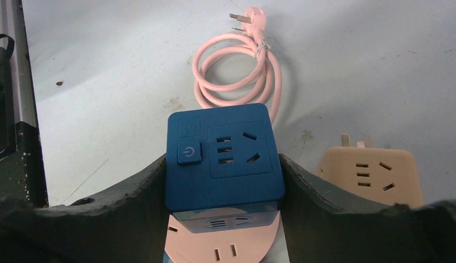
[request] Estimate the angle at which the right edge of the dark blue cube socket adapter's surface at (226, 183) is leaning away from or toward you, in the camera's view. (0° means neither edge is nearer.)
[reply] toward by 5°
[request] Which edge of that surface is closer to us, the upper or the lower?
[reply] lower
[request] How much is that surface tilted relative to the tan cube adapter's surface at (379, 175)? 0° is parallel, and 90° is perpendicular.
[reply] 4°
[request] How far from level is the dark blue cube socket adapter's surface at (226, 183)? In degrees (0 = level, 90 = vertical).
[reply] 6°
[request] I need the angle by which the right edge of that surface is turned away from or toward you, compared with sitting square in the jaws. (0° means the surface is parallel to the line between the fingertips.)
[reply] toward by 4°
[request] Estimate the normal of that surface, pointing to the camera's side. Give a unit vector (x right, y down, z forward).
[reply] [-0.08, -0.48, -0.87]
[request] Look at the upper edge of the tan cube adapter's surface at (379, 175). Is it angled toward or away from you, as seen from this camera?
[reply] away
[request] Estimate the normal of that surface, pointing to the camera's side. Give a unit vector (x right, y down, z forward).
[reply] [-0.13, -0.44, -0.89]
